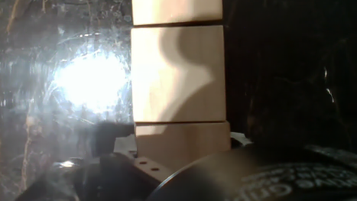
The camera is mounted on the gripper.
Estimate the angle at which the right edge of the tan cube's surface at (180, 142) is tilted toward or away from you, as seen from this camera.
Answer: 8 degrees away from me
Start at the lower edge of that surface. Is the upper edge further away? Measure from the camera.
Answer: no
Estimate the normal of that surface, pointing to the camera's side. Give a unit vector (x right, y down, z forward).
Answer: x=0.13, y=0.12, z=-0.98
